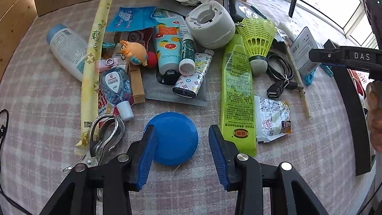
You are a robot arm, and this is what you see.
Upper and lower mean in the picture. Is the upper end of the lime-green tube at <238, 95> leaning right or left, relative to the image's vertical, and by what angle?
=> 3 deg left
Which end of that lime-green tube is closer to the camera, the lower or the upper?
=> Lower
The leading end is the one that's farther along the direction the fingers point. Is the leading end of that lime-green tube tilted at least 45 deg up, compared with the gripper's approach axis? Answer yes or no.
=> Yes
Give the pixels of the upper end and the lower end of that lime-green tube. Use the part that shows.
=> <231, 34> and <239, 157>
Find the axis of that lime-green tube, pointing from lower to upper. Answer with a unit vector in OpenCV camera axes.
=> x=0.05, y=-0.97, z=0.26
